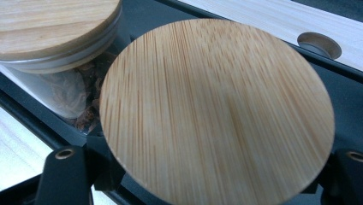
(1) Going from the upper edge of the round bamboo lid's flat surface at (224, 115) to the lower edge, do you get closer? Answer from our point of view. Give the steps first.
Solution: Normal (right, down, forward): [0.01, -0.50, -0.87]
Result: yes
